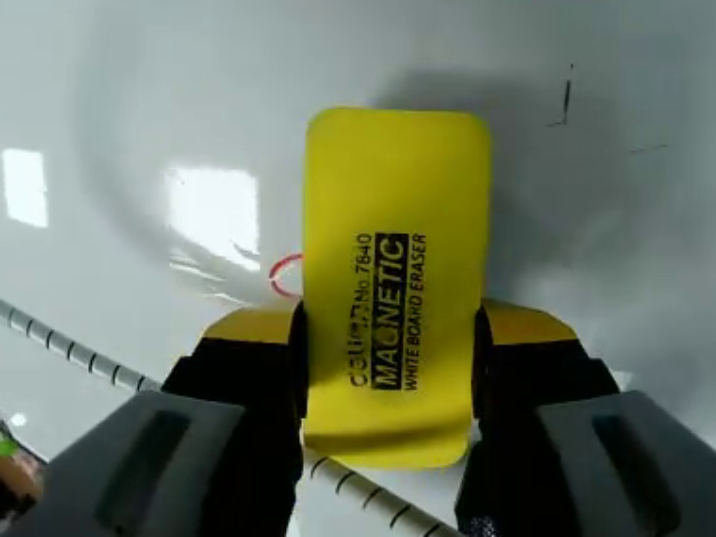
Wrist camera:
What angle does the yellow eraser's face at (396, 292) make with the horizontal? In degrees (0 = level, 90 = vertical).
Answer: 8°
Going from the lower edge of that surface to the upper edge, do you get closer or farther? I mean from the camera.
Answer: Closer
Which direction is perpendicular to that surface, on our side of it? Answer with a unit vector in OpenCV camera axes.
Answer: x=-0.07, y=0.24, z=-0.97
